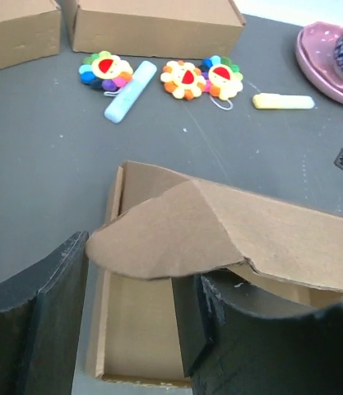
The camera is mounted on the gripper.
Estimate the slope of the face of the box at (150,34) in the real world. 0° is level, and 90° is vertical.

84 deg

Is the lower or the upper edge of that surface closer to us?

Upper

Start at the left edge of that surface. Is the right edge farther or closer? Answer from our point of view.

Farther

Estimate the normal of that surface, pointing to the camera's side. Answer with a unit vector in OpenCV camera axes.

x=0.32, y=0.84, z=-0.44

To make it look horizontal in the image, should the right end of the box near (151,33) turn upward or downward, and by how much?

0 deg

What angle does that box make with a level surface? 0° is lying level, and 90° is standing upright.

4 deg

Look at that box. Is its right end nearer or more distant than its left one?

More distant

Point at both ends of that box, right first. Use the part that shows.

(243,34) and (63,33)

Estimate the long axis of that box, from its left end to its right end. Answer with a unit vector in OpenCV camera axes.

x=0.89, y=-0.15, z=0.43

